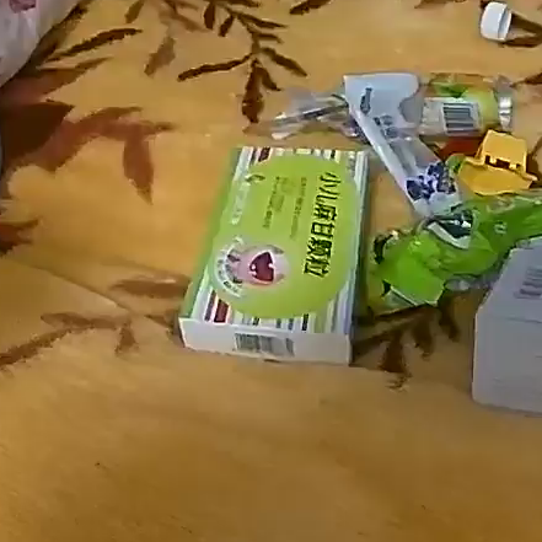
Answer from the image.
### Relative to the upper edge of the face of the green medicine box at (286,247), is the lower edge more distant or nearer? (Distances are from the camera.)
Nearer

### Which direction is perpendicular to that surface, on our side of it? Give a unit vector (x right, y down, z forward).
[-0.08, -0.63, -0.77]

